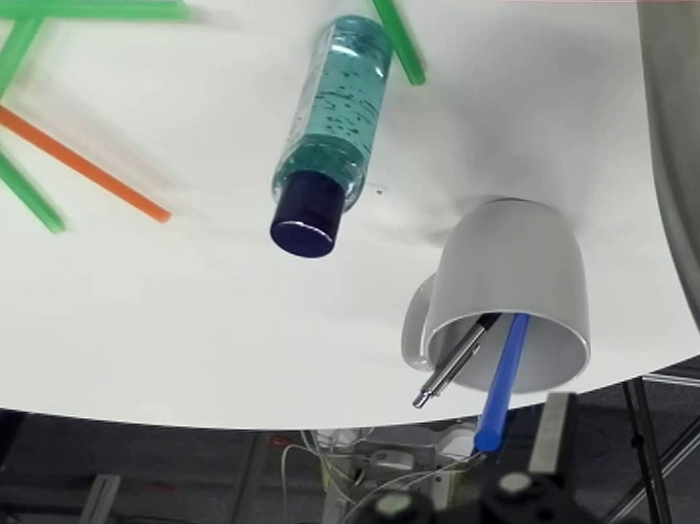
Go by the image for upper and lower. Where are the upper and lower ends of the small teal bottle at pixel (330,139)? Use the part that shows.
(364,16) and (297,255)
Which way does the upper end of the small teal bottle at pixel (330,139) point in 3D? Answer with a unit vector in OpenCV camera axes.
(0.20, -0.81, 0.55)
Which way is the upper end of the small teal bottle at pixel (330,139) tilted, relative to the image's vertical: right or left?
Right
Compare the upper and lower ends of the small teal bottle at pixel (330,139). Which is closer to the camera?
Lower
